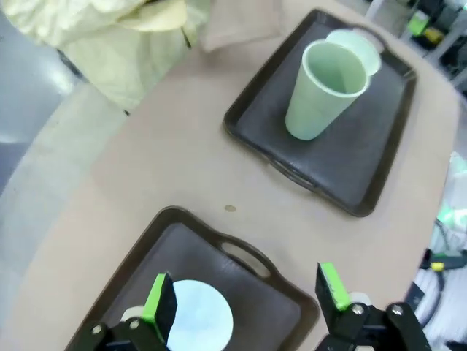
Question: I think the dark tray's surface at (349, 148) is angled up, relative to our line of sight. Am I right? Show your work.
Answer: Normal (right, down, forward): x=0.04, y=-0.24, z=-0.97
Result: Yes.

